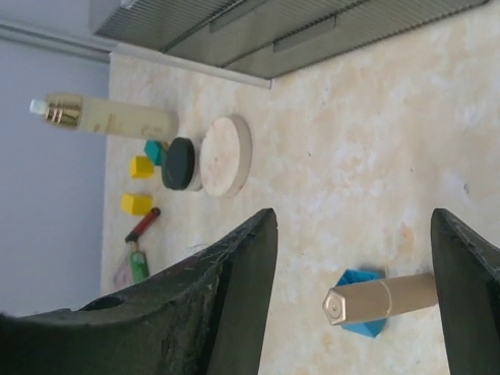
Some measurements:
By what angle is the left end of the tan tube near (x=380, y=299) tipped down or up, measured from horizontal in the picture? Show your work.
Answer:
Ends: left (x=324, y=310); right (x=436, y=289)
Result: 10 degrees down
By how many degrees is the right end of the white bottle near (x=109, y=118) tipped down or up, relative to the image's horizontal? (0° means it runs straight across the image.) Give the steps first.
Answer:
Ends: right (x=177, y=129); left (x=30, y=105)
Result: 9 degrees down
